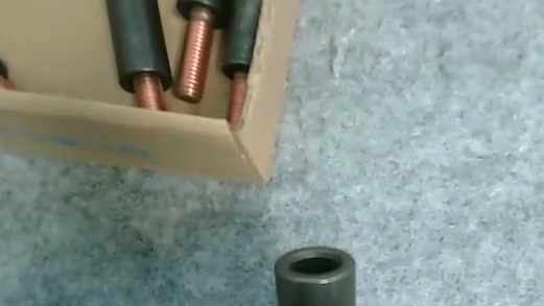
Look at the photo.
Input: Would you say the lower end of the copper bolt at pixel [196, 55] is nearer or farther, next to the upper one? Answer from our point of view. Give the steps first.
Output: Ends: lower [187, 101]; upper [205, 7]
Axis, upper to lower (right, down, forward): (-0.22, 0.97, -0.08)
Result: Nearer.
